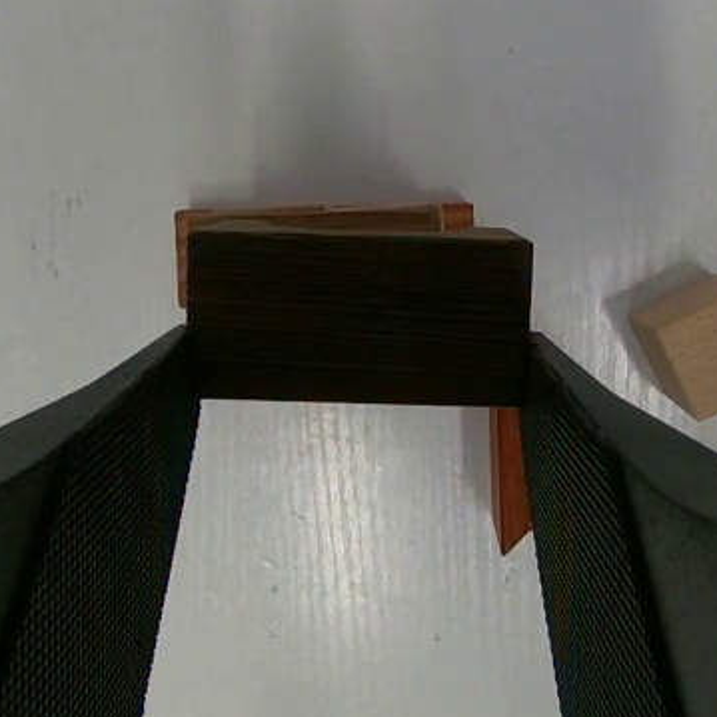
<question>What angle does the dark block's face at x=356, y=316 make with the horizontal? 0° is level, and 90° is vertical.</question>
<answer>2°</answer>
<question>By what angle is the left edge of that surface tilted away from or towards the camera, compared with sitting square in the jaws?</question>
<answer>0°</answer>
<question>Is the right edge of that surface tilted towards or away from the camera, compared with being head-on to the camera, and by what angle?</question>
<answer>3° towards</answer>
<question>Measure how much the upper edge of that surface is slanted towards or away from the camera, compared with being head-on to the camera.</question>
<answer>9° towards</answer>
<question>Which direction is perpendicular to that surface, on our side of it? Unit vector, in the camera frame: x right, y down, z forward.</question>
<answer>x=-0.05, y=0.22, z=-0.98</answer>
